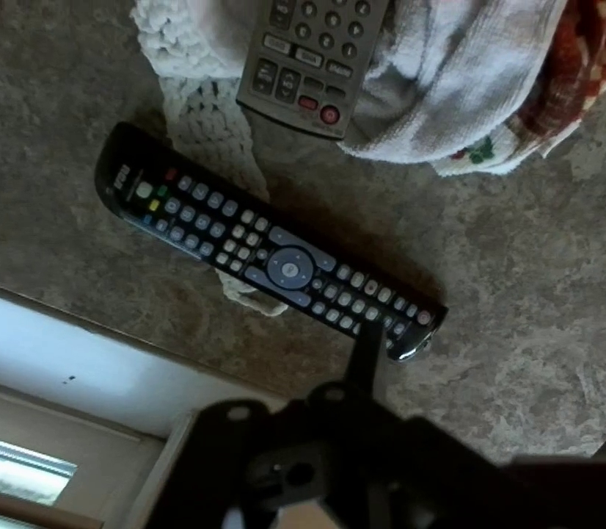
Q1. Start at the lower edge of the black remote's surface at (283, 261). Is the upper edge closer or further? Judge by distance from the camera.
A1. closer

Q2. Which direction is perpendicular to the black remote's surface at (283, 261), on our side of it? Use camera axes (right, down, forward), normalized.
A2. [-0.06, 0.40, -0.91]

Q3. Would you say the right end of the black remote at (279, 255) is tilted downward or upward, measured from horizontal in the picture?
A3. down

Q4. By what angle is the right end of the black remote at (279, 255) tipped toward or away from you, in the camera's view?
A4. away by 6 degrees

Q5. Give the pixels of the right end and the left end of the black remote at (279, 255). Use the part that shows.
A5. (435, 333) and (92, 162)

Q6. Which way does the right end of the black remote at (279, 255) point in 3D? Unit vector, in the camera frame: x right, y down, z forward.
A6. [0.88, 0.45, 0.14]

